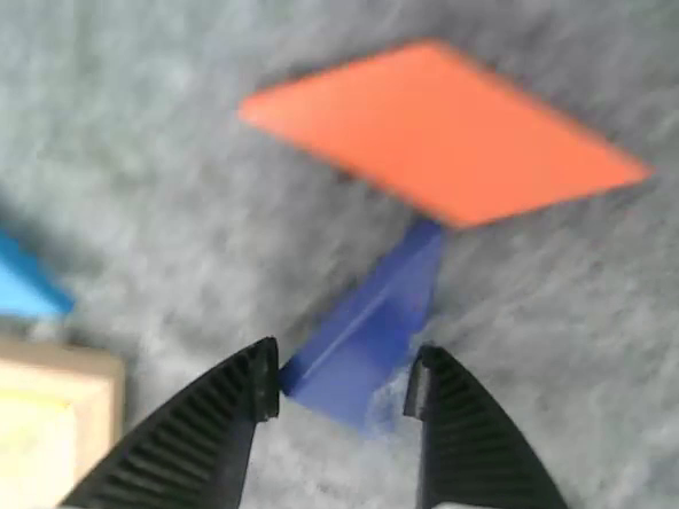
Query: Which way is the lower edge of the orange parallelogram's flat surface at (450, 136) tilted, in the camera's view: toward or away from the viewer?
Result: Away.
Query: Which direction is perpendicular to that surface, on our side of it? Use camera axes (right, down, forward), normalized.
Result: x=-0.01, y=0.51, z=-0.86
